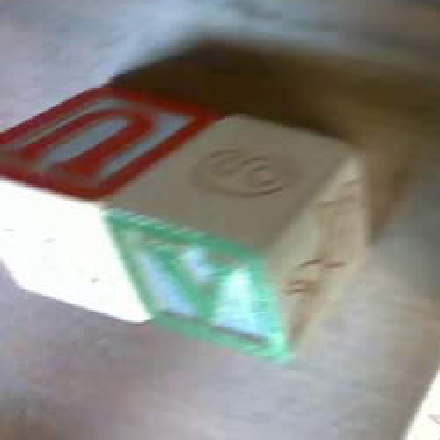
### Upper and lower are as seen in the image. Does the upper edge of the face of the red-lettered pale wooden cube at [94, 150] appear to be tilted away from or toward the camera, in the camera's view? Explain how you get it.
Normal (right, down, forward): [-0.23, -0.73, -0.65]
Result: away from the camera

